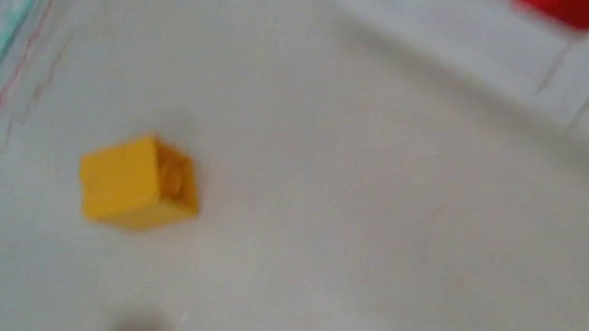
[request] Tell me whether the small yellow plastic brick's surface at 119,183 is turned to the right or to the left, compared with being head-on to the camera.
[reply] Left
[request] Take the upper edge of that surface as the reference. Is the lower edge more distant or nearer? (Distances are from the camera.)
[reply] Nearer
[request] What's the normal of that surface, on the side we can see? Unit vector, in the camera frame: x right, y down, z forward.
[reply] x=-0.34, y=-0.31, z=-0.89
